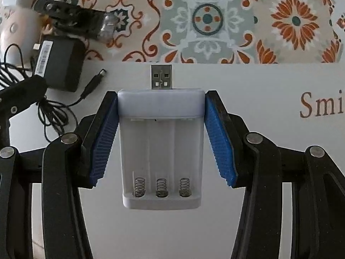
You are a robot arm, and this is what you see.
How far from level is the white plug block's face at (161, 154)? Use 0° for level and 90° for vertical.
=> 14 degrees
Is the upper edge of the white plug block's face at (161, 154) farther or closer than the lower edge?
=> Closer
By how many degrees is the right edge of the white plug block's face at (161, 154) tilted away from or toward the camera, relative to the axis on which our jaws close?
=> Toward by 3 degrees
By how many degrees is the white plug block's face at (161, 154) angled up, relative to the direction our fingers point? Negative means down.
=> 21
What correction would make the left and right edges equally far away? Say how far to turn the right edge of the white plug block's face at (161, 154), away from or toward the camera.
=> Turn it away from the camera by 3 degrees
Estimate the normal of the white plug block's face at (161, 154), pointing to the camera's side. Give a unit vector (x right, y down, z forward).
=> (0.00, 0.29, -0.96)
